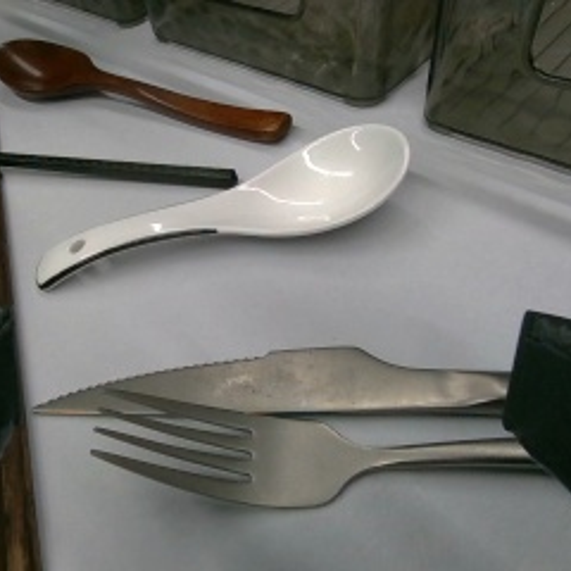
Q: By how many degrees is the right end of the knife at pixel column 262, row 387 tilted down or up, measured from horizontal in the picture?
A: 1° up.
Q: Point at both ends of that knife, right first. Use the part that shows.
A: column 508, row 380 and column 35, row 392
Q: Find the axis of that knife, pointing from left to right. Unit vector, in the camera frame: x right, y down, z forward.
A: x=1.00, y=-0.07, z=-0.06
